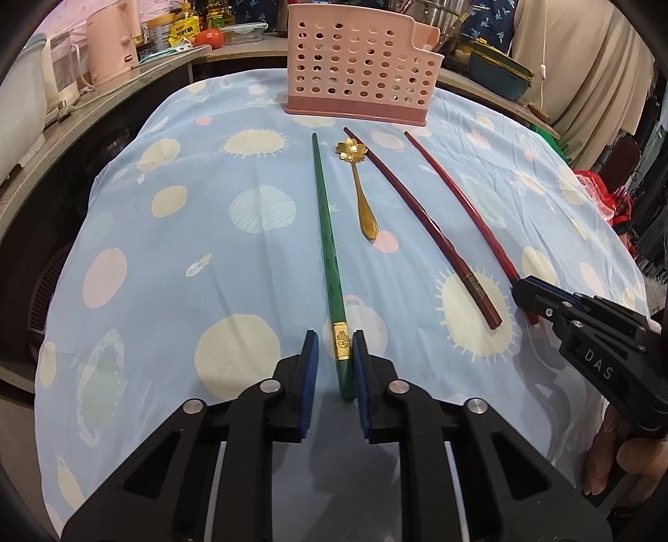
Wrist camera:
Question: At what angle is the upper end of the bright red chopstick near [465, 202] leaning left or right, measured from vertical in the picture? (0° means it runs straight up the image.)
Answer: 36 deg left

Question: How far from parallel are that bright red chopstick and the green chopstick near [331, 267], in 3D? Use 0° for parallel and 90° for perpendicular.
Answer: 9 deg

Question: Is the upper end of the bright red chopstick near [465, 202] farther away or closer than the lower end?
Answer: Farther away

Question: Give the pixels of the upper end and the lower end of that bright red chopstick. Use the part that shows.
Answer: [405, 132] and [515, 281]

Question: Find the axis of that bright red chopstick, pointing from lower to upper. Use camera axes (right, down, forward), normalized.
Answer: x=-0.26, y=-0.83, z=0.49

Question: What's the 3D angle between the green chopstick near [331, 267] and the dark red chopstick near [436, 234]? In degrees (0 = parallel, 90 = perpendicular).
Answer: 16 deg

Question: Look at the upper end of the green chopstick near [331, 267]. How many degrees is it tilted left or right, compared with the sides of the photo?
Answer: 8 deg left

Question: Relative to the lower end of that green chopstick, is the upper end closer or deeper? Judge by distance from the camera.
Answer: Deeper

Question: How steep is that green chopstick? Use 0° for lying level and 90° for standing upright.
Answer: 1 deg

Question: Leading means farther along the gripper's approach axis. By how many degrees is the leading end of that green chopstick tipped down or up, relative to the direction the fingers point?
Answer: 42 deg up

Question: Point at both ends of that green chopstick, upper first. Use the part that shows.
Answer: [313, 133] and [349, 401]

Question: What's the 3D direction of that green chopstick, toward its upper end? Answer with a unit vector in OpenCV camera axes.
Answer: x=-0.12, y=-0.83, z=0.54

